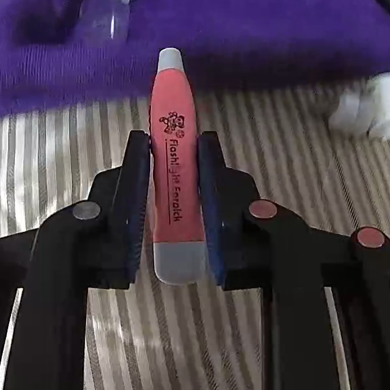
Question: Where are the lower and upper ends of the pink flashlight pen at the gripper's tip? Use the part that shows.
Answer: (181, 285) and (169, 48)

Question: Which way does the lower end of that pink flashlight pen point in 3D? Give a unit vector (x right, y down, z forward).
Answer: [0.07, 0.98, -0.18]

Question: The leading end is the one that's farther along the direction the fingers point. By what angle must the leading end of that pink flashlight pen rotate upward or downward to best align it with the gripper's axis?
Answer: Turn it down by 41°

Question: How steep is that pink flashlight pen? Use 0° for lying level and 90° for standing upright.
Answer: 3°

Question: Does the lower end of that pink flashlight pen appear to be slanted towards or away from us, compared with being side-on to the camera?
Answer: Towards

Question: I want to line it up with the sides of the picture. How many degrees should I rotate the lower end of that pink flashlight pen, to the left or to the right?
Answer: Turn it left by 3°

